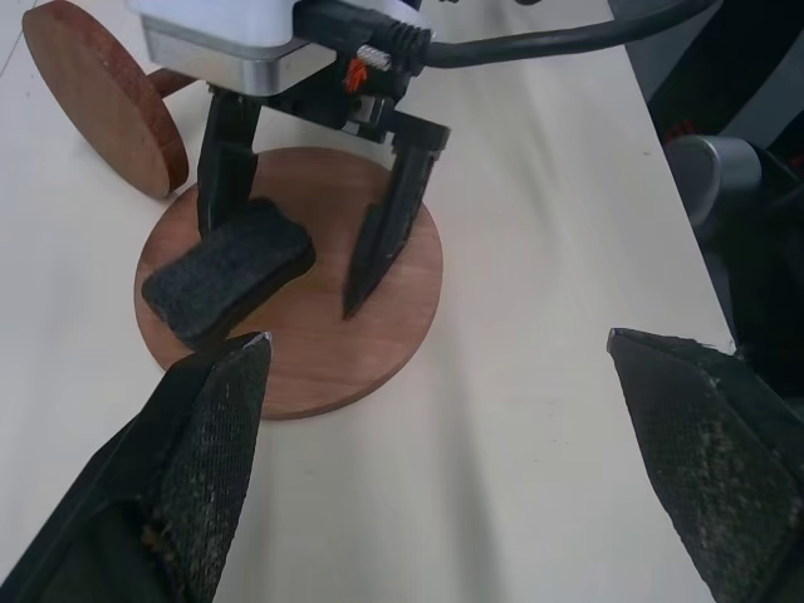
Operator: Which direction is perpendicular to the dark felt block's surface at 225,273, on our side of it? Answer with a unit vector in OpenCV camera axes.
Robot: [0.04, -0.47, -0.88]
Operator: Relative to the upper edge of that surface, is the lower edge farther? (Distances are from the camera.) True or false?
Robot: False
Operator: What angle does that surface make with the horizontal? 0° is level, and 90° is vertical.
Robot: 3°
